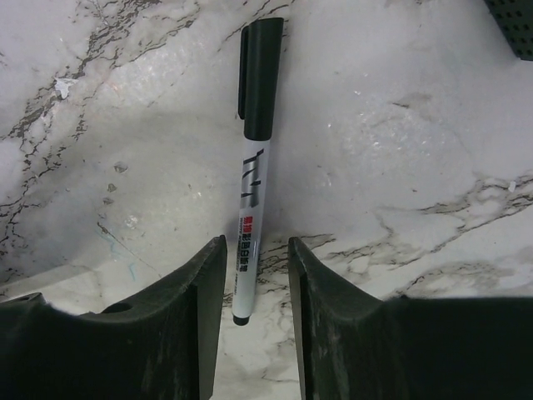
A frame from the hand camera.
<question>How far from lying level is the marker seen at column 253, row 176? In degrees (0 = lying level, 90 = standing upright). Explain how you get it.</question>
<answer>Ends: upper column 263, row 16; lower column 244, row 325
Axis, lower to upper (right, down, forward): [0.07, -0.89, -0.44]
Up: [-0.05, 0.44, -0.90]
Result: 0 degrees</answer>
